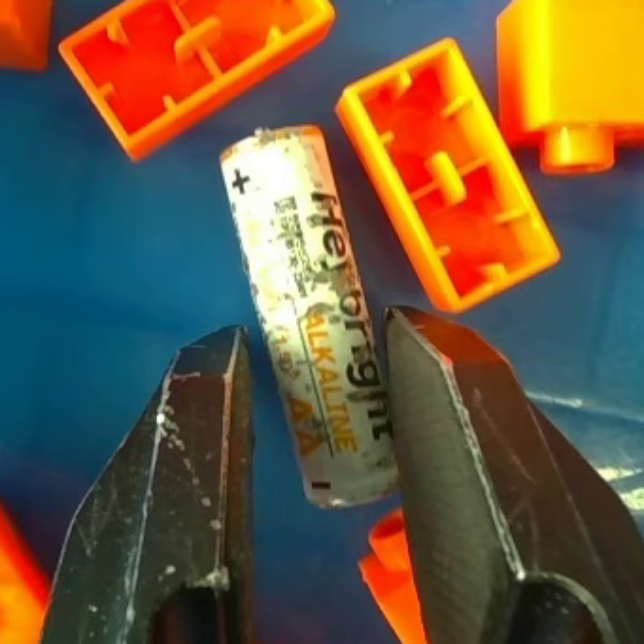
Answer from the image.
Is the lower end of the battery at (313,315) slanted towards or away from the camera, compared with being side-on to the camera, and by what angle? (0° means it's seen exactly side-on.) away from the camera by 3 deg
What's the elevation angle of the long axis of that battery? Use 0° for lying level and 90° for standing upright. 0 deg
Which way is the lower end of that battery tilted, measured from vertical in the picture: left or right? right
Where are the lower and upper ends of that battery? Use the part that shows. (353,505) and (272,127)
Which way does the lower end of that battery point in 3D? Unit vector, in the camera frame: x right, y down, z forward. [0.21, 0.98, 0.06]
